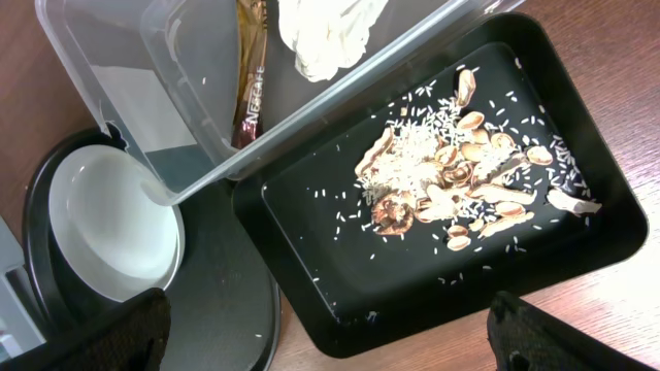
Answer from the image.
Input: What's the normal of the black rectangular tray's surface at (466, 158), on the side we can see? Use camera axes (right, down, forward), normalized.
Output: [-0.29, 0.20, -0.94]
